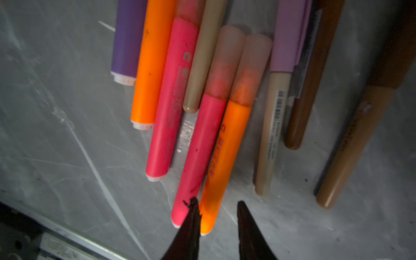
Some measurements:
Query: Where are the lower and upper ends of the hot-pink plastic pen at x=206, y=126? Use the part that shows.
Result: x=177, y=227 and x=235, y=27
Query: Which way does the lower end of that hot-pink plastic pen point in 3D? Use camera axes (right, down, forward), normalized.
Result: [-0.29, 0.92, 0.28]
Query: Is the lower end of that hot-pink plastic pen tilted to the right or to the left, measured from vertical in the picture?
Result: left
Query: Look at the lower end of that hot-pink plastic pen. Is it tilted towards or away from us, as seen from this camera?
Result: away
